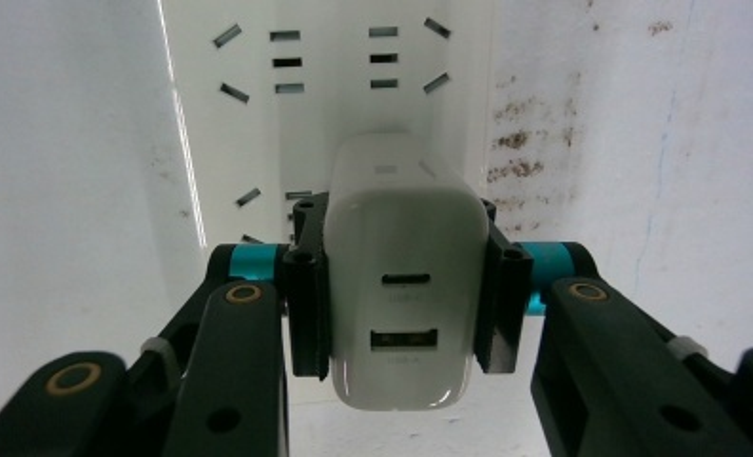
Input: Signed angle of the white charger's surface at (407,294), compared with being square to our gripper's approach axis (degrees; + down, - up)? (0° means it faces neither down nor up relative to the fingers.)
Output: 1
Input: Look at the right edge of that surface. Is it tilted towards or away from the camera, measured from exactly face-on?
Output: Away.
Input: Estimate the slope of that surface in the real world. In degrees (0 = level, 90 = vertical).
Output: 4 degrees.
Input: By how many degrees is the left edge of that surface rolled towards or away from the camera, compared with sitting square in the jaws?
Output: Towards by 1 degree.
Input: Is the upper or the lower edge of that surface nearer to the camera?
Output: Upper.
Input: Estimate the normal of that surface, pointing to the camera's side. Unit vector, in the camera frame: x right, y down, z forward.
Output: (0.09, 0.32, -0.94)
